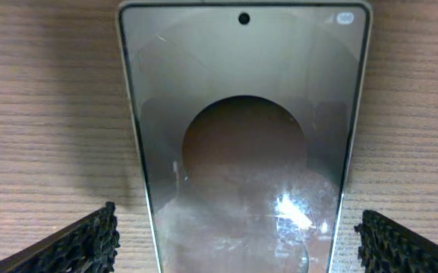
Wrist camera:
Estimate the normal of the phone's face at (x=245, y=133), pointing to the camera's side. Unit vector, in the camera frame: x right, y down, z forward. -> (-0.07, 0.35, -0.93)
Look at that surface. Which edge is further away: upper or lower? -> The lower edge
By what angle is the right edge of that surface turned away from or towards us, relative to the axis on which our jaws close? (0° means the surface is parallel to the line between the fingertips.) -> 2 degrees away from us
